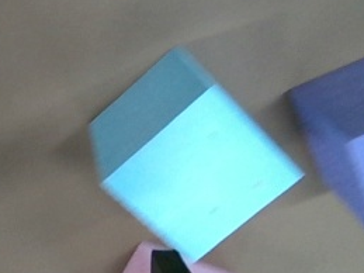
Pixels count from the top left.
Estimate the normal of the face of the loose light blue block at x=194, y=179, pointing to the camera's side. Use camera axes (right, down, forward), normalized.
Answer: [0.23, 0.42, -0.88]
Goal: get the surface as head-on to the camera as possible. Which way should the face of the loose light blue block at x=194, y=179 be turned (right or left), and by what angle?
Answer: Turn it 16 degrees left
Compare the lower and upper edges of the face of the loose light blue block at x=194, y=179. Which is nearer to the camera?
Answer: Upper
